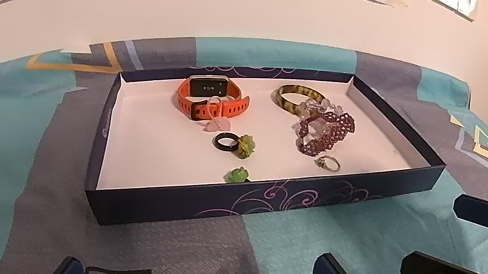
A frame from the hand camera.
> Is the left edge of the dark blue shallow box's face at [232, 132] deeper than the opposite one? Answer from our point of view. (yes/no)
No.
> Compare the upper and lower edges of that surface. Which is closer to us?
The lower edge.
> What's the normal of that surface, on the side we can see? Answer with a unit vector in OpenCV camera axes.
[0.13, -0.81, -0.57]
